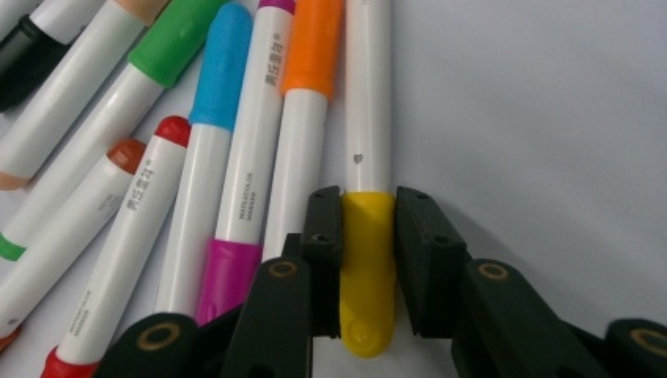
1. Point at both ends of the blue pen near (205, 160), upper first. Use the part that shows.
(236, 4) and (175, 316)
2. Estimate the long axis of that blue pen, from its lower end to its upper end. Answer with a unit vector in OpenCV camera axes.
x=0.14, y=-0.98, z=0.13
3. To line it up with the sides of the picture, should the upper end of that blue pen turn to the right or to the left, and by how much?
turn it to the left by 11°
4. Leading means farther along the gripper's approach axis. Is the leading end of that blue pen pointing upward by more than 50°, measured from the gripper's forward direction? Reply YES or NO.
YES
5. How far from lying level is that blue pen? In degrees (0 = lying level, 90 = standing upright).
1°
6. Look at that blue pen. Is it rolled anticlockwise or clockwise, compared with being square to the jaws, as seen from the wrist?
clockwise
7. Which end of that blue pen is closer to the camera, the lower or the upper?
the lower end
